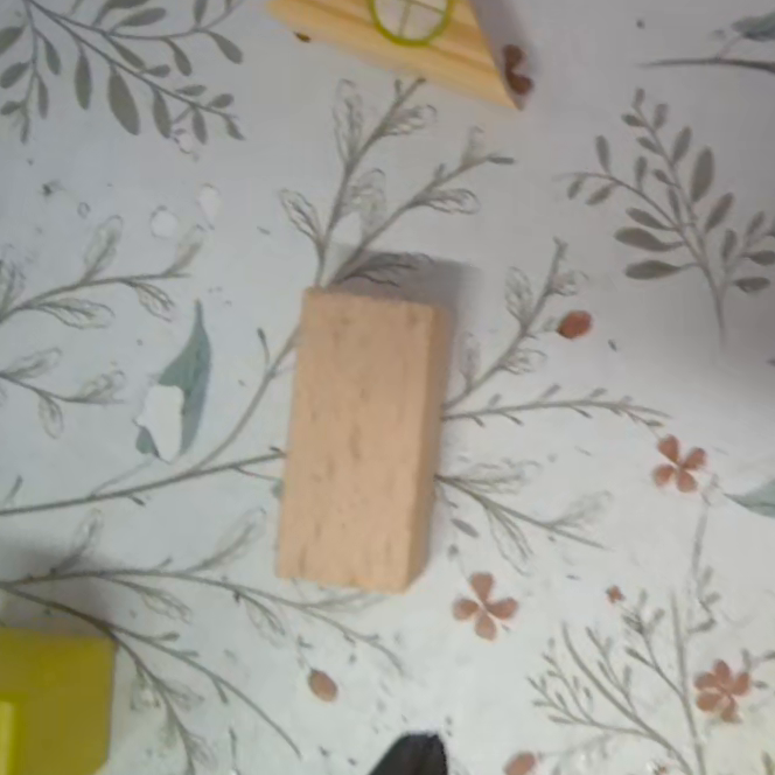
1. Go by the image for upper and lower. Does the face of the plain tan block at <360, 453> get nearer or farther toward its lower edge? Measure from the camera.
farther
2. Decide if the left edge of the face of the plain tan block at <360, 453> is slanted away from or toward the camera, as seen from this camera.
away
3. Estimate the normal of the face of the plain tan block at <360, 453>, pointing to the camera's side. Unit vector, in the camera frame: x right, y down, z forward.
(-0.33, 0.13, -0.93)
